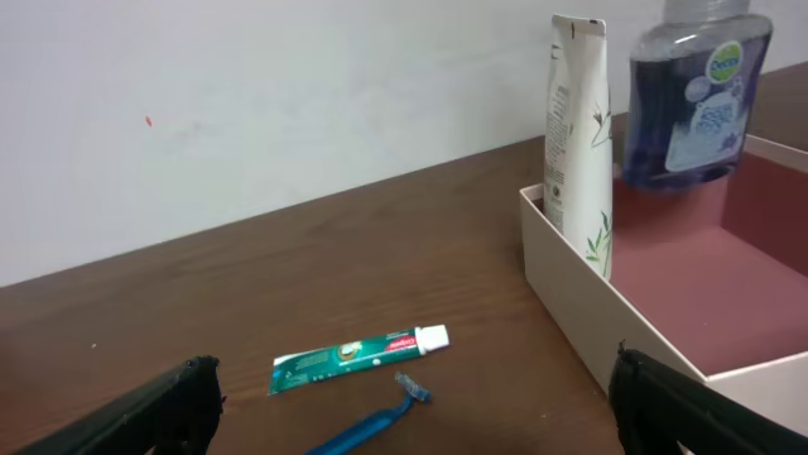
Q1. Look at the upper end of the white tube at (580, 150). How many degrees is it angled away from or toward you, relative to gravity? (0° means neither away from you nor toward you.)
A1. away from me by 6°

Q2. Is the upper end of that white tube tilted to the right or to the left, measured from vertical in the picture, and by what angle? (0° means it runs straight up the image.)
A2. to the left by 3°

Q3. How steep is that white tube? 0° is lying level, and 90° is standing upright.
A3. 83°

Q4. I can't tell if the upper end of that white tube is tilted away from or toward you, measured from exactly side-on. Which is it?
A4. toward me

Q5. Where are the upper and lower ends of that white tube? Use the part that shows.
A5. (573, 11) and (586, 278)

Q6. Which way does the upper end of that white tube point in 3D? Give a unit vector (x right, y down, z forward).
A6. x=-0.22, y=-0.89, z=-0.40

